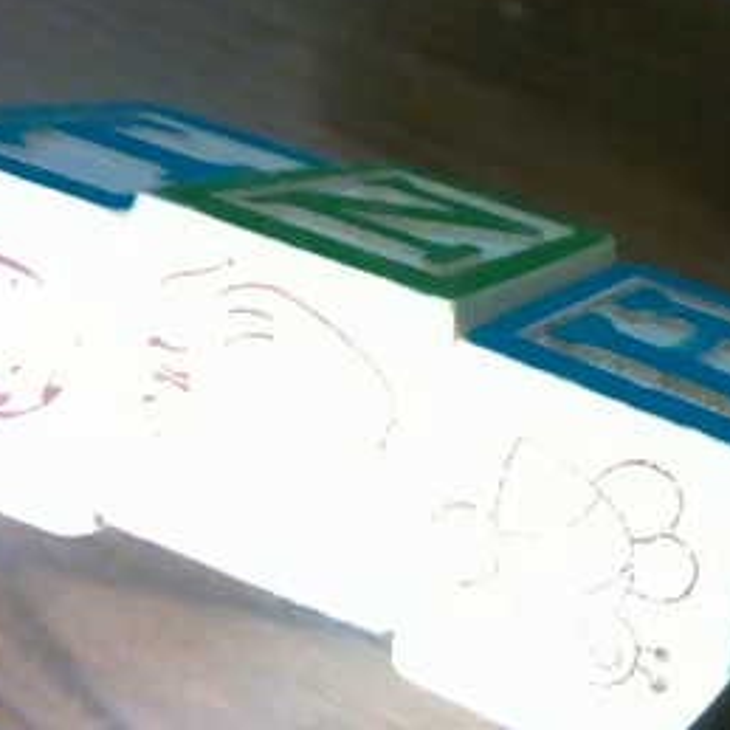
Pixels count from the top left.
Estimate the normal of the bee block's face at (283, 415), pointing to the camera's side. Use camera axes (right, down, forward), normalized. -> (-0.66, 0.29, -0.70)
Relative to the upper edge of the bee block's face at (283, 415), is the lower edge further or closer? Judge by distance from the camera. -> further
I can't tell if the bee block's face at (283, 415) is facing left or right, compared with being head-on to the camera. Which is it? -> left
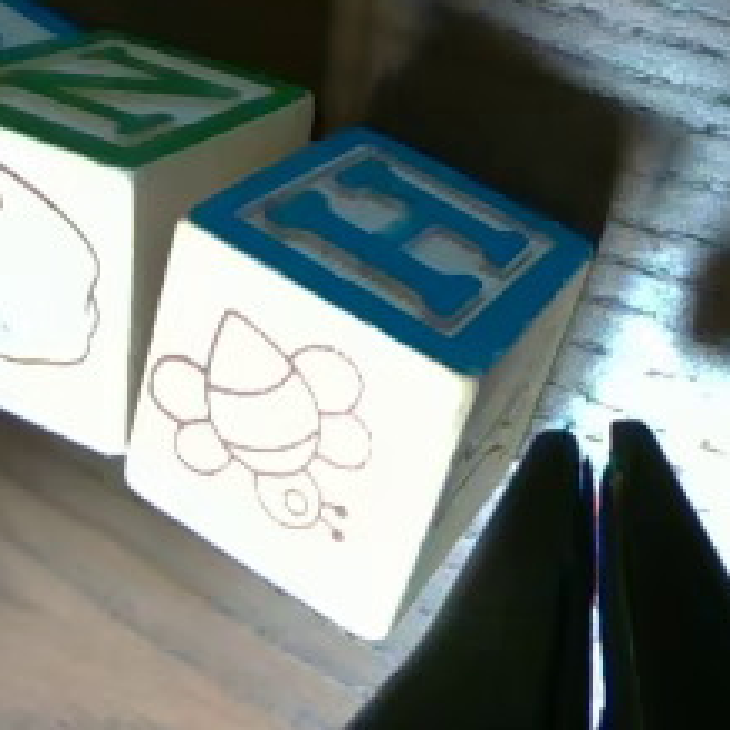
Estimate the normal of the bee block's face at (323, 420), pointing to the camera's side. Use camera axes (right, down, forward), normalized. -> (-0.51, 0.40, -0.76)
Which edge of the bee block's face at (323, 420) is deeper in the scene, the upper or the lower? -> lower
